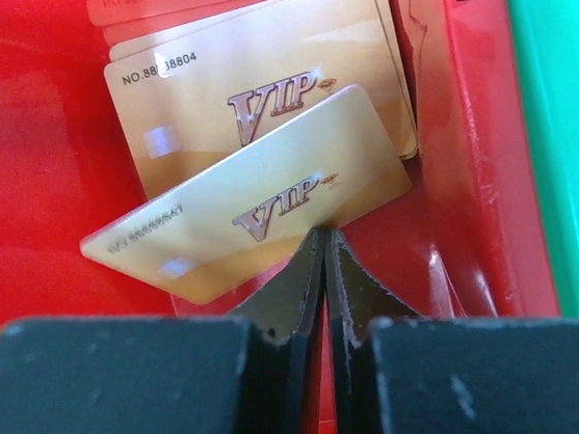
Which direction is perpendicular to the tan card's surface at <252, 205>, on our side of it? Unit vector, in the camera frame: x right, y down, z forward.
x=0.21, y=0.58, z=-0.79

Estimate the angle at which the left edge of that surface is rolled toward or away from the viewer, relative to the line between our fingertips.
16 degrees toward the viewer

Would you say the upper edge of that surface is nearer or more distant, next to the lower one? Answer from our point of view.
Nearer

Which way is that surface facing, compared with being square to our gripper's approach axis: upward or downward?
Upward

